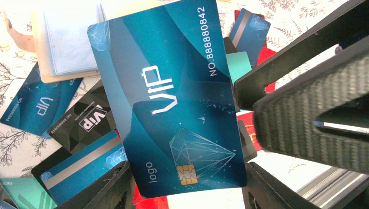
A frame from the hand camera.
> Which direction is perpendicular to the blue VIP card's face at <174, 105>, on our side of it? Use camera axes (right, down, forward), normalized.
[-0.08, 0.25, -0.97]
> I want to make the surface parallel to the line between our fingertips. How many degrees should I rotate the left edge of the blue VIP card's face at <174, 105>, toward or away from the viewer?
Turn it toward the viewer by 3°
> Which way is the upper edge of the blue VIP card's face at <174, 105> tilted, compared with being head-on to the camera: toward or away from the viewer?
Toward the viewer
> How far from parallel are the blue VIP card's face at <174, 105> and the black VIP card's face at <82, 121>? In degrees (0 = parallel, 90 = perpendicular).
32°
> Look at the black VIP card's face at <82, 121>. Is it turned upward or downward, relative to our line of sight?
Upward
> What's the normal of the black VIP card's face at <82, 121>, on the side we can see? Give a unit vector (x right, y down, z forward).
[0.18, -0.23, -0.95]
